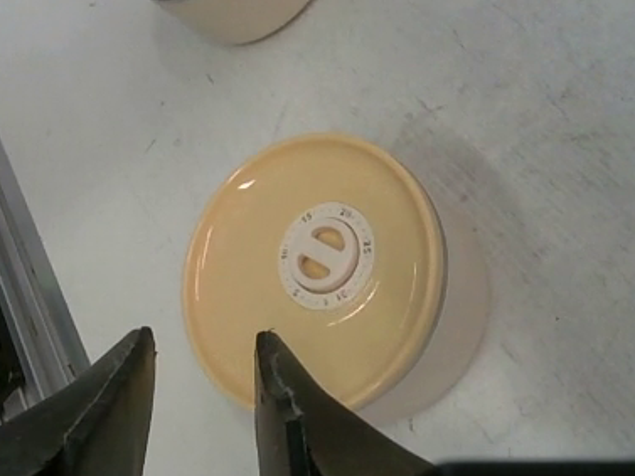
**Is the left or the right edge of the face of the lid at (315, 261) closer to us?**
Right

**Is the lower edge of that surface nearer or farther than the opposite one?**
Nearer

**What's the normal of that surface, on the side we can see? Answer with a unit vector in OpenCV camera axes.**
[-0.47, -0.27, -0.84]

